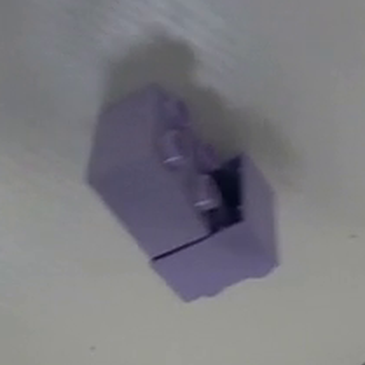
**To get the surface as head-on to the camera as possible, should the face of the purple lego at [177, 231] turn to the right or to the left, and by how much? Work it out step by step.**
Normal (right, down, forward): (-0.01, 0.57, -0.82)
Result: Turn it to the right by 1°

